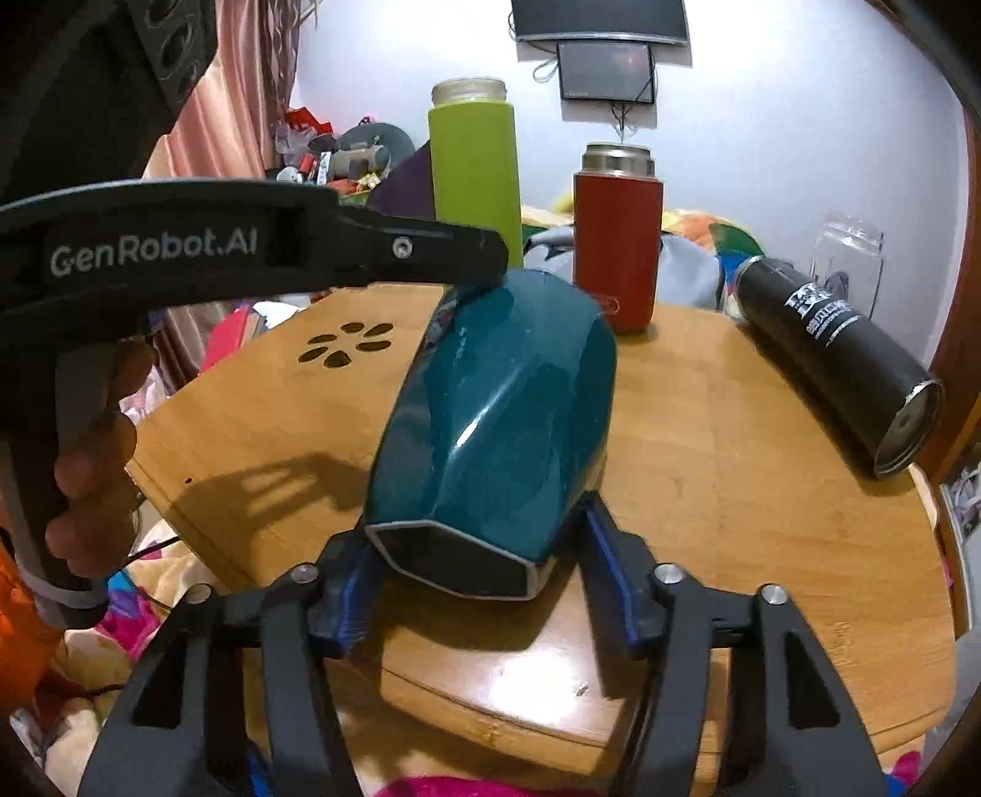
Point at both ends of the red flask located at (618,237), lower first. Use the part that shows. (618,332) and (613,143)
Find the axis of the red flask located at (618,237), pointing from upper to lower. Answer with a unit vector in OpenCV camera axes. (0.10, 0.86, 0.50)
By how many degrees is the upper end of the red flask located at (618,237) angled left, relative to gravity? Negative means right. 4
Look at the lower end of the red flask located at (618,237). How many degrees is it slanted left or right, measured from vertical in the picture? right by 2 degrees
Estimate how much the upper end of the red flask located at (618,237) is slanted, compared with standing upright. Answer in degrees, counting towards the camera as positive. -3
